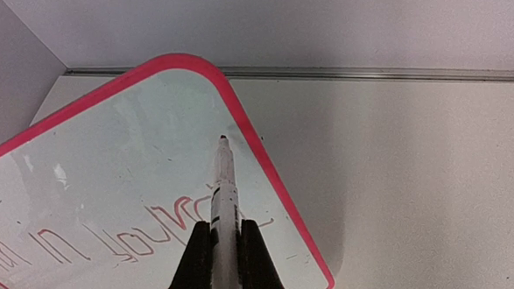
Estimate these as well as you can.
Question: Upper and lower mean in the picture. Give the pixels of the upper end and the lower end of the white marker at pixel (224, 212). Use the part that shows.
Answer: (225, 136) and (223, 288)

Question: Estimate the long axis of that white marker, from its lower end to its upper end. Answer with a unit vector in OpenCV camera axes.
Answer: [-0.09, -0.47, 0.88]

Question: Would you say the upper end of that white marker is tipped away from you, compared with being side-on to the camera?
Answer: Yes

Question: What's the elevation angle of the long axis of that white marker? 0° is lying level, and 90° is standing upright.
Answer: 31 deg

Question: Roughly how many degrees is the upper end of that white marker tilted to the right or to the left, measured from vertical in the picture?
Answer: 1 deg right

